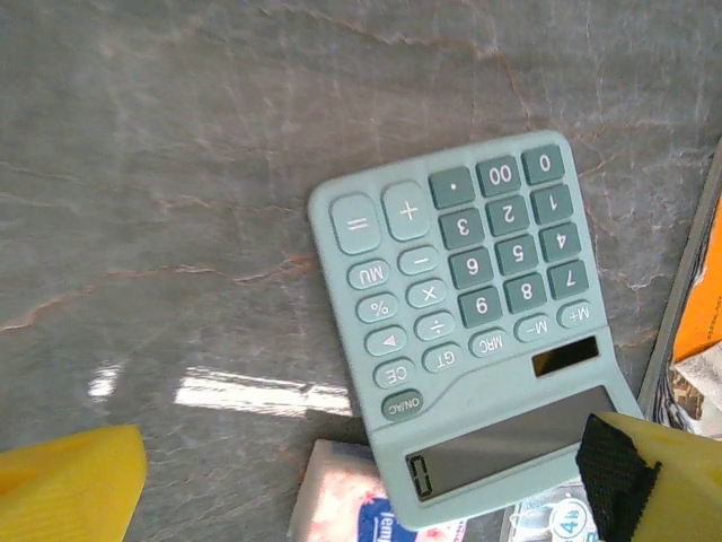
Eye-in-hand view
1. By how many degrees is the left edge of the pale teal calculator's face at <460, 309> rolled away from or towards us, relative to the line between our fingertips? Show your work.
Normal (right, down, forward): x=0.19, y=0.05, z=-0.98
Line between the fingertips: x=1.00, y=-0.02, z=-0.01
Result: 12 degrees towards us
